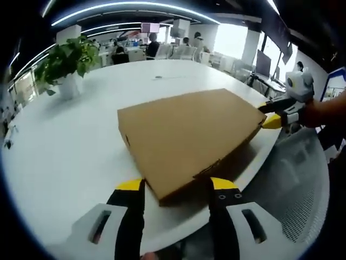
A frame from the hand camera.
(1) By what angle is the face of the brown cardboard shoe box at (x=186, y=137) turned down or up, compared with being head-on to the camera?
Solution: up by 43°
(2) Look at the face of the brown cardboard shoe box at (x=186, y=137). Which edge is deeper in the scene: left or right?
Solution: right
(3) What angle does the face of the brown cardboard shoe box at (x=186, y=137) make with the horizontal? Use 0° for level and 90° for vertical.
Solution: 0°
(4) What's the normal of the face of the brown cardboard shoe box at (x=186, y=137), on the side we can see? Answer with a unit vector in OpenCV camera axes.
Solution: (0.10, -0.72, -0.69)
